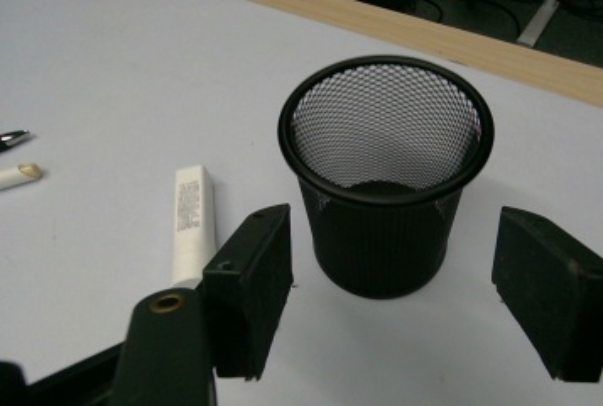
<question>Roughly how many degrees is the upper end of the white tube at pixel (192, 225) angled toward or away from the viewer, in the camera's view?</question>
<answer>Away by 39 degrees.</answer>
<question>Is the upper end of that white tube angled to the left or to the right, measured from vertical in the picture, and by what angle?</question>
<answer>Right by 3 degrees.</answer>
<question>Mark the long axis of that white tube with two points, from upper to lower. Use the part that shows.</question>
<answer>(195, 166) and (190, 286)</answer>
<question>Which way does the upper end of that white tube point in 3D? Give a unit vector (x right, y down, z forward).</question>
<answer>x=-0.14, y=-0.75, z=0.65</answer>
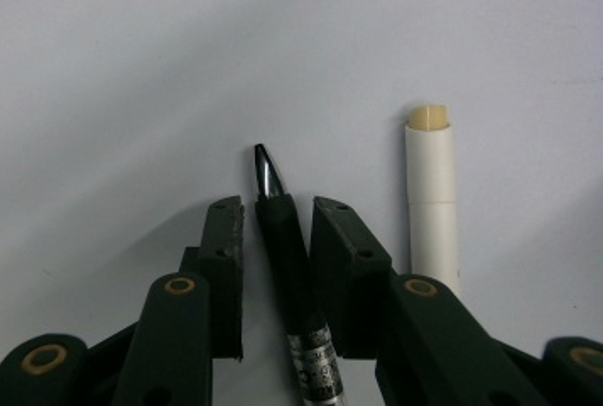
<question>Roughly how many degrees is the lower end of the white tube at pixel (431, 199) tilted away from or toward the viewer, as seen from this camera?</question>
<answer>Away by 3 degrees.</answer>
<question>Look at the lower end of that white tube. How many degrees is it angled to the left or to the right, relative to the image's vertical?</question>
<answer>Right by 4 degrees.</answer>
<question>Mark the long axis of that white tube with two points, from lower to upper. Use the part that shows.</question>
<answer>(437, 294) and (425, 104)</answer>
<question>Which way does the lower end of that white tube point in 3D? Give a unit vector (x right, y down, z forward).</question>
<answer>x=0.07, y=1.00, z=0.04</answer>
